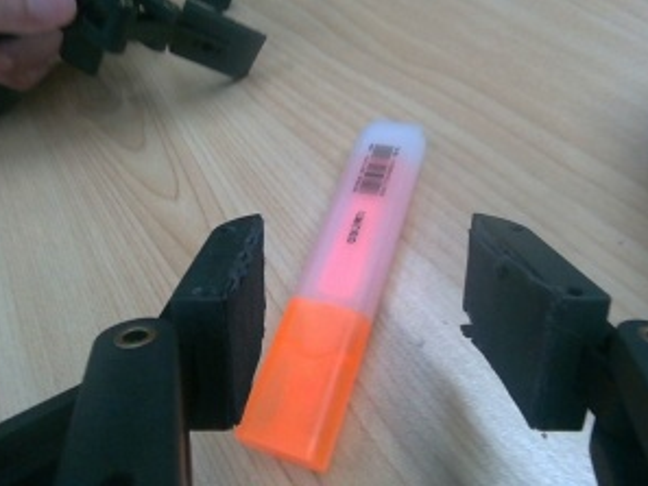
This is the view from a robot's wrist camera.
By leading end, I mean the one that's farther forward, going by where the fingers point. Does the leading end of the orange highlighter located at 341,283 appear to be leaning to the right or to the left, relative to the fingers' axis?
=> right
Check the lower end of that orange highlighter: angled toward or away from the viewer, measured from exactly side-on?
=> toward
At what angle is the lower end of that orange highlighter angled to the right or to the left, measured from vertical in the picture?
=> left by 21 degrees
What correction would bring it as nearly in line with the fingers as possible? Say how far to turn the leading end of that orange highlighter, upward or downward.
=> turn it down by 38 degrees
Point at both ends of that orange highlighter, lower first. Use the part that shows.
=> 276,457 and 402,122
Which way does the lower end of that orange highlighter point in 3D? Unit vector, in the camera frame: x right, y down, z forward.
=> (-0.34, 0.80, -0.49)
